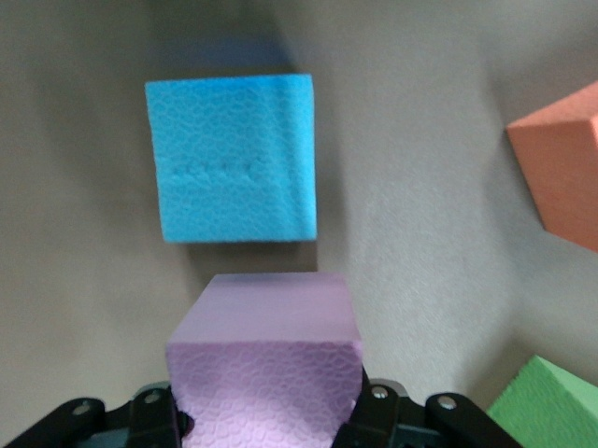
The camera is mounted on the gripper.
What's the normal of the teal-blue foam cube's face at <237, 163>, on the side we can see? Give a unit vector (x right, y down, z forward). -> x=-0.05, y=0.15, z=-0.99
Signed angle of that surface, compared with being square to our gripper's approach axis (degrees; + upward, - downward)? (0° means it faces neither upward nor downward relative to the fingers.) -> -2
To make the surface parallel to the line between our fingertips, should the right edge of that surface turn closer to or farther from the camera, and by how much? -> turn it farther from the camera by 3°
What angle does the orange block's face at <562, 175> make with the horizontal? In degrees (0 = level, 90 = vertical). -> 89°
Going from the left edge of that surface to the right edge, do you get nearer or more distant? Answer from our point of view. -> nearer
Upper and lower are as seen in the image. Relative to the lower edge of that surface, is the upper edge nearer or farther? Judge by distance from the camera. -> nearer
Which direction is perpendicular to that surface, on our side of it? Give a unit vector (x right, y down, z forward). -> x=-0.88, y=0.44, z=0.16
